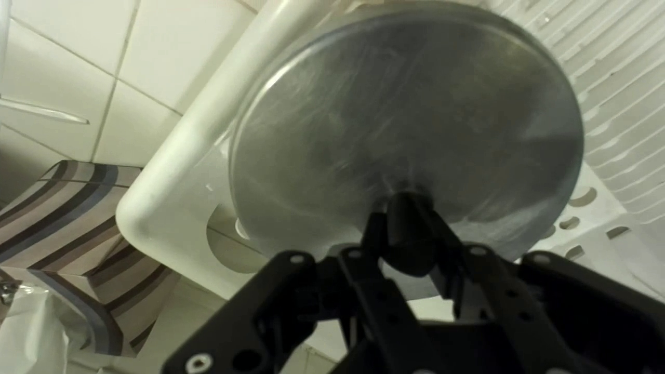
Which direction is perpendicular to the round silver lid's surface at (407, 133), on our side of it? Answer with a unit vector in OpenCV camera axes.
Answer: x=-0.05, y=0.61, z=-0.79
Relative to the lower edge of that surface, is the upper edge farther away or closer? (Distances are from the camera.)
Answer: closer
